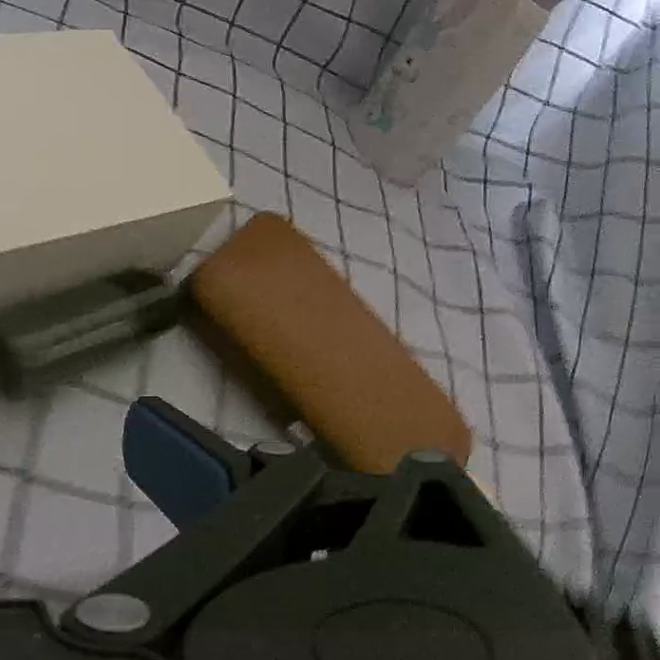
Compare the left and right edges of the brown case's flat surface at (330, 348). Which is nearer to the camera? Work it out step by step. Normal (right, down, forward): x=0.60, y=-0.50, z=-0.63
Result: left
